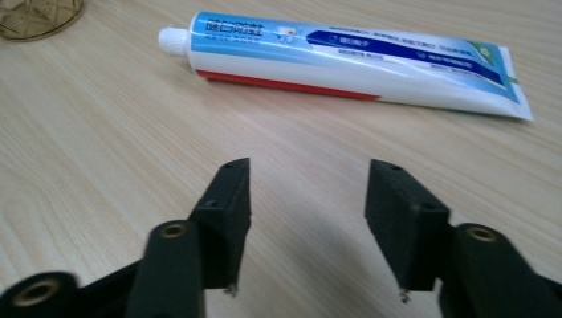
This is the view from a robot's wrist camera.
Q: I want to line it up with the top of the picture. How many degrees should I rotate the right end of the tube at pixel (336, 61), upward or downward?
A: Turn it upward by 7 degrees
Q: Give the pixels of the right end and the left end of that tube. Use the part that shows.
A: (546, 87) and (159, 40)
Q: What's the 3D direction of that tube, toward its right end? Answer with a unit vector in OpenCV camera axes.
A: (0.99, 0.15, -0.08)
